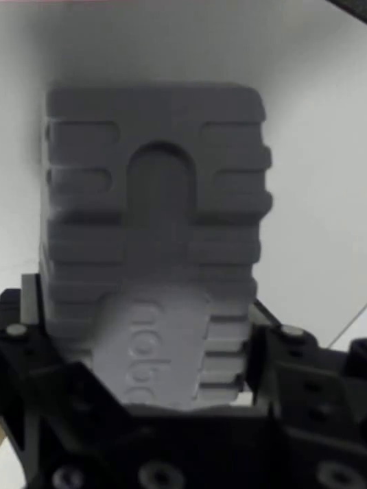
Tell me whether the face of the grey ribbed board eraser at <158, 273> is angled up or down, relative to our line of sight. Down.
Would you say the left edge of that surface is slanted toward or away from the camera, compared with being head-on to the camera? Toward.
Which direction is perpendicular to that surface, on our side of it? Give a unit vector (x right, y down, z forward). x=0.32, y=0.21, z=-0.92
